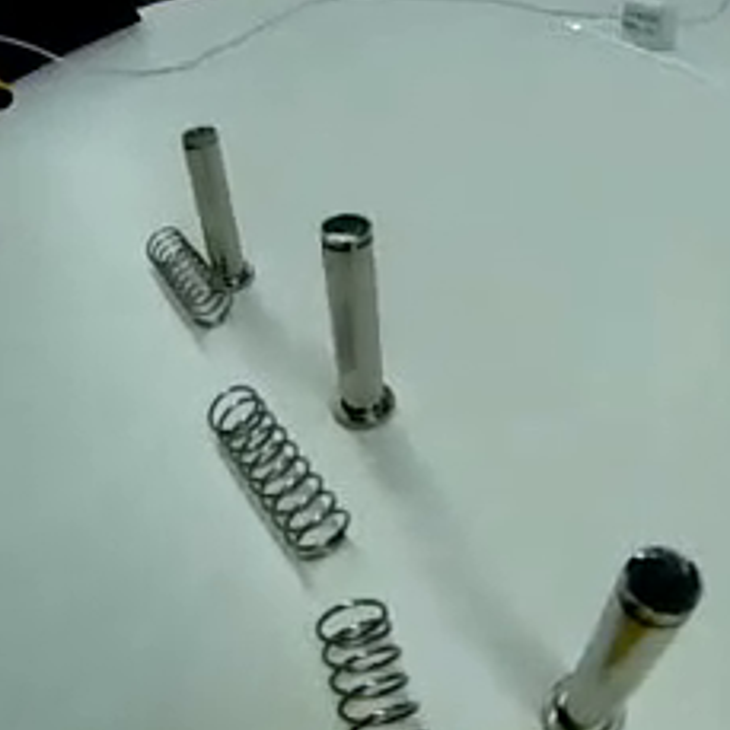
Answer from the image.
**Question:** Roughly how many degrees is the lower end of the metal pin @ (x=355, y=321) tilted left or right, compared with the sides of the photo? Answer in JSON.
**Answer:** {"direction": "right", "degrees": 6}

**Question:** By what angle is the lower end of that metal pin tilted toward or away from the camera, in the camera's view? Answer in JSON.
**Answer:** {"direction": "away", "degrees": 41}

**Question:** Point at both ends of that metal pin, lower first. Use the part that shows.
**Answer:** (x=366, y=428) and (x=344, y=214)

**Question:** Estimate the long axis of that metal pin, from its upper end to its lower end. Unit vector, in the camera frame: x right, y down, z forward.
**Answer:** x=0.07, y=0.72, z=0.69

